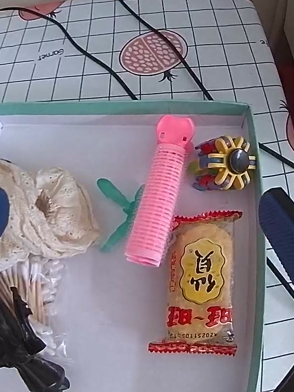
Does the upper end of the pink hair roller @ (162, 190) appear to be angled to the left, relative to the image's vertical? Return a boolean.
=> false
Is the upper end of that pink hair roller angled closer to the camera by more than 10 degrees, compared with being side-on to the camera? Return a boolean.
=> false
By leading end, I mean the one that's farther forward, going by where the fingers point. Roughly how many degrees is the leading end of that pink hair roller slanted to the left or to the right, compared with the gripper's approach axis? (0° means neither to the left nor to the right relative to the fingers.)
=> 18 degrees right
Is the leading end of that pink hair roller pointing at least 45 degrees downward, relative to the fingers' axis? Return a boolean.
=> false
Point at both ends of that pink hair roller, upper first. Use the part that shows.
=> (180, 115) and (142, 264)
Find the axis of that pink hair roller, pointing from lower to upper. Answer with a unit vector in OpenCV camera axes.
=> [0.24, -0.88, 0.41]
